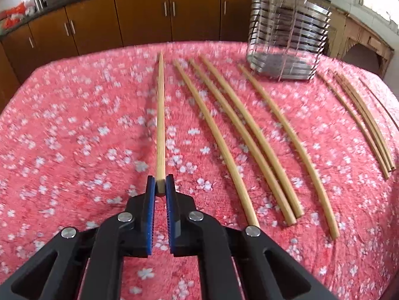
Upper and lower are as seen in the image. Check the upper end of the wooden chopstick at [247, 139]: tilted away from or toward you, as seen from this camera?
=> Away.
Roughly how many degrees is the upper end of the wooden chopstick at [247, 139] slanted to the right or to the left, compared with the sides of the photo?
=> 32 degrees left.
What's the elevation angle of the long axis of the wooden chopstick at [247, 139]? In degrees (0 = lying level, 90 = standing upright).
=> 1 degree.
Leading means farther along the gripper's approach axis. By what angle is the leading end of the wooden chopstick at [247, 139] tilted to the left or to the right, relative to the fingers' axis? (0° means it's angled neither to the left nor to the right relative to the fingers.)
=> 13 degrees left.
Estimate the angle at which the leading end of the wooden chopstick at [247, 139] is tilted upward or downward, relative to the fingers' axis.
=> 32 degrees up.
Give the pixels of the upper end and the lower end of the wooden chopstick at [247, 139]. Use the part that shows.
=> [190, 59] and [292, 224]
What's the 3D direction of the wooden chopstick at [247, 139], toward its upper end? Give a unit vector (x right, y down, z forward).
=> [-0.33, -0.77, 0.55]
